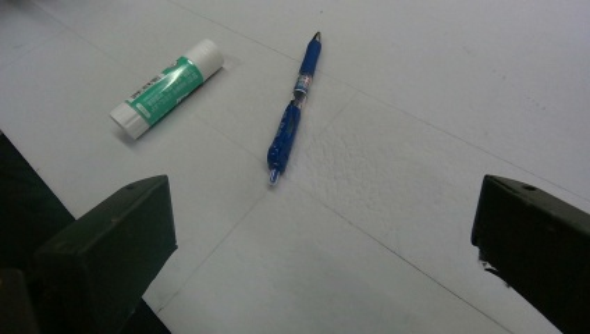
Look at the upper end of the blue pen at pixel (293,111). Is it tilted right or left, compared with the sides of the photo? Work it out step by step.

Ends: upper (319,32); lower (269,184)
Result: Right

